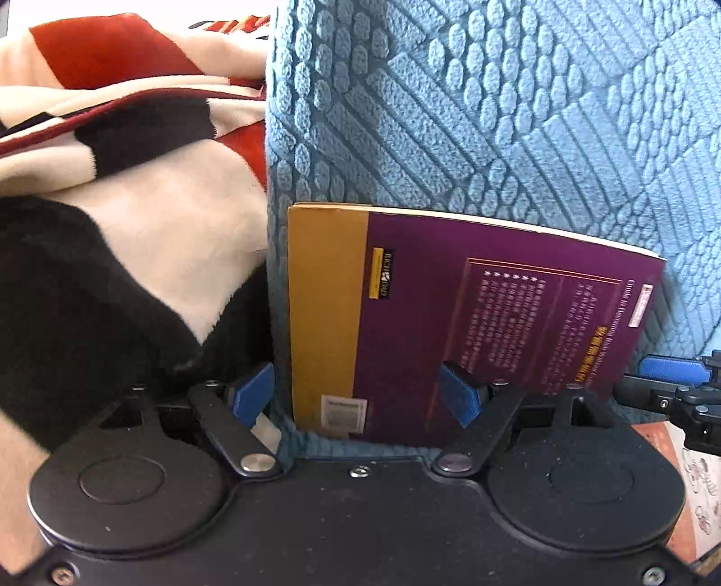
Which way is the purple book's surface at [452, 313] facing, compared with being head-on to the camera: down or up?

Down

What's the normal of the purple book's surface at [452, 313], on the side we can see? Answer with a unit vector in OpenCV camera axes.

[-0.11, 0.44, -0.89]

